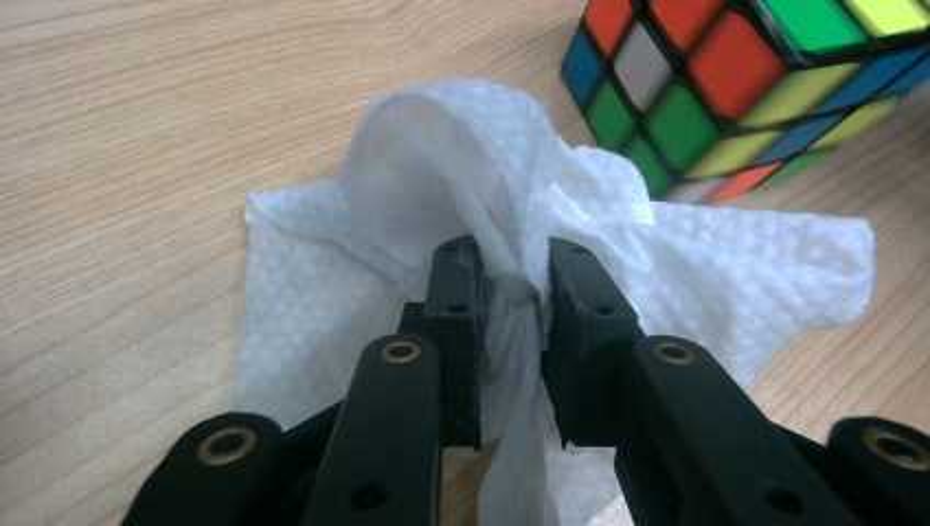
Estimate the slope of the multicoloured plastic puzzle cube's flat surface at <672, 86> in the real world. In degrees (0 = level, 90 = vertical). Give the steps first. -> Normal (right, down, forward): x=-0.89, y=0.36, z=-0.29
Up: x=0.15, y=-0.39, z=-0.91
Result: 90°
